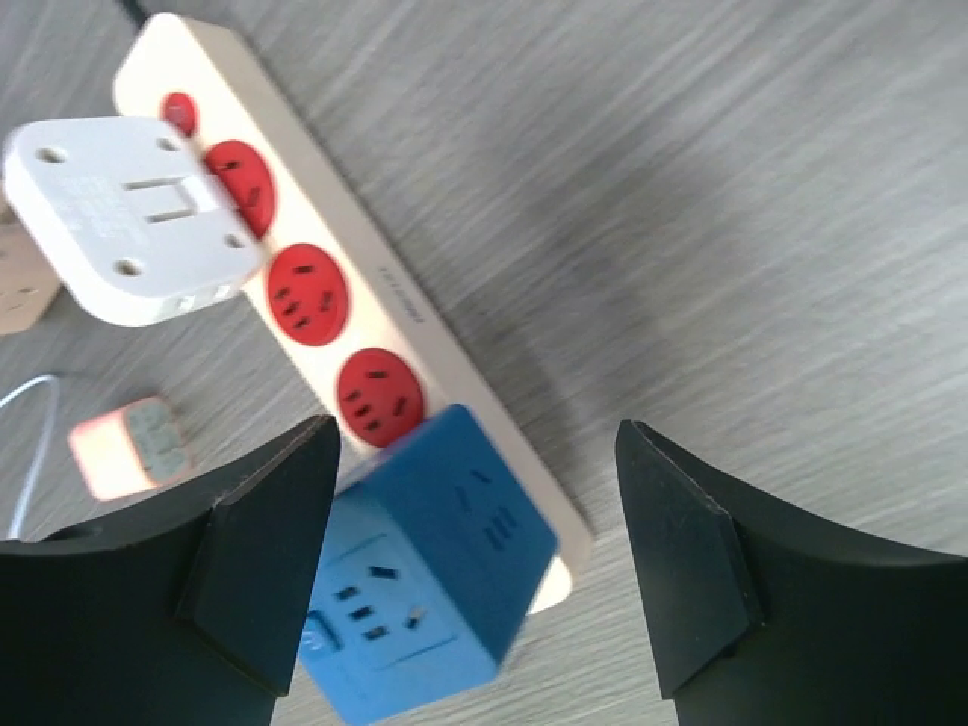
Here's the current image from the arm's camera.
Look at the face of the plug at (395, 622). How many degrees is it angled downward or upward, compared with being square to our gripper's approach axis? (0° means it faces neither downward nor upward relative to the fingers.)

35° up.

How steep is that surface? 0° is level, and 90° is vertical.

2°.

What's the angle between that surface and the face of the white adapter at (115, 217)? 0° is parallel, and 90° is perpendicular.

74°.

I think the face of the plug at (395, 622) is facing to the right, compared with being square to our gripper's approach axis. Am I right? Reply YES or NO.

NO

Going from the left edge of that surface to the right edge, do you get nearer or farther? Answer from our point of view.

Nearer.

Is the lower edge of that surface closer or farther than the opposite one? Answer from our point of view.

Farther.

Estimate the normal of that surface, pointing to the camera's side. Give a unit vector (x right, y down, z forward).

[-0.35, 0.24, -0.91]

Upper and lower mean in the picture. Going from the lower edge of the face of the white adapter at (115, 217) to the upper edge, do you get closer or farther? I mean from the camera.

Farther.

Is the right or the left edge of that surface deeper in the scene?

Right.

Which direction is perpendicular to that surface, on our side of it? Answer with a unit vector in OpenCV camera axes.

[0.61, -0.45, -0.65]

